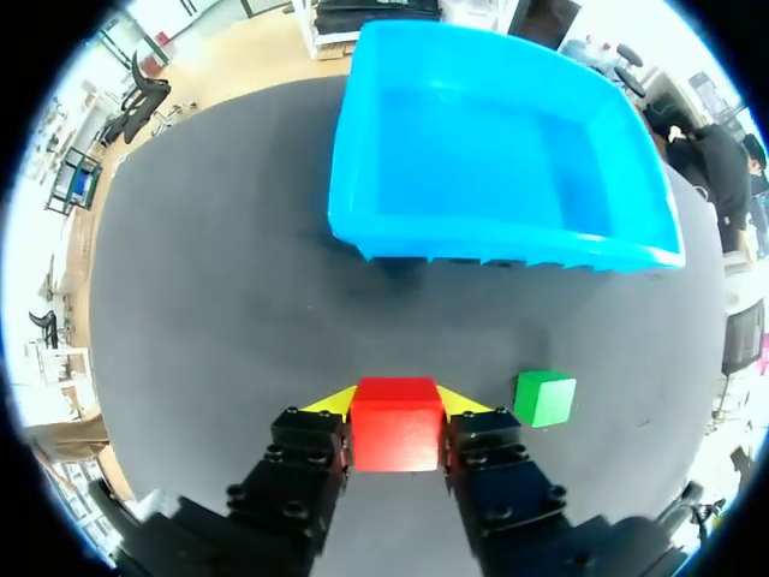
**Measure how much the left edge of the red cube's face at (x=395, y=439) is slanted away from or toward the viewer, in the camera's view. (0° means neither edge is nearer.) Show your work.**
Normal (right, down, forward): x=-0.04, y=-0.06, z=-1.00
Result: 0°

